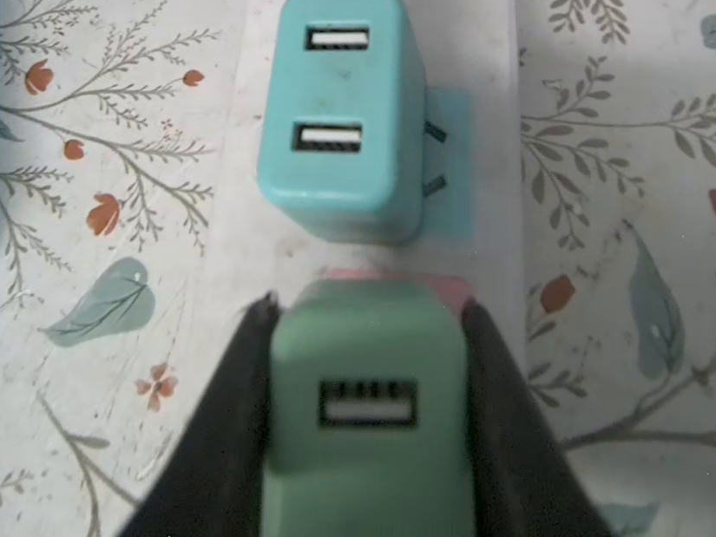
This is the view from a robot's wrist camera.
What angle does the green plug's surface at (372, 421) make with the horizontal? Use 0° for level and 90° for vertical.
18 degrees

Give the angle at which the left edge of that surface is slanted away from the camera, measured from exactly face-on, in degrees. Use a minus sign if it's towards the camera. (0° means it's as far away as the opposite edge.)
3

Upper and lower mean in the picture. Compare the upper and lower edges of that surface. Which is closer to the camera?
upper

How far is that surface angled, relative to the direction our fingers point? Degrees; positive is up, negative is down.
36

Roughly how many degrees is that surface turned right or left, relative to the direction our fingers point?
4 degrees left

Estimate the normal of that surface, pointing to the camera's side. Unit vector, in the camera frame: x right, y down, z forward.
x=-0.07, y=0.25, z=-0.97

